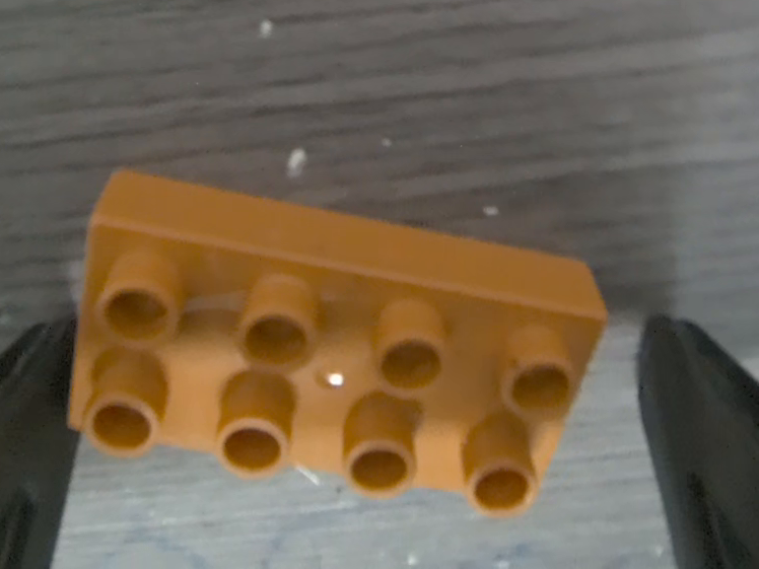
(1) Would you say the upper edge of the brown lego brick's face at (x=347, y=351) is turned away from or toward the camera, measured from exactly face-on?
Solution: toward the camera
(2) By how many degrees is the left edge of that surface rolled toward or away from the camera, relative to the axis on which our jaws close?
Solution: 1 deg toward the camera
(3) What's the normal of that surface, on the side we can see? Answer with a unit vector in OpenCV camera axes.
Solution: x=0.00, y=0.66, z=-0.75
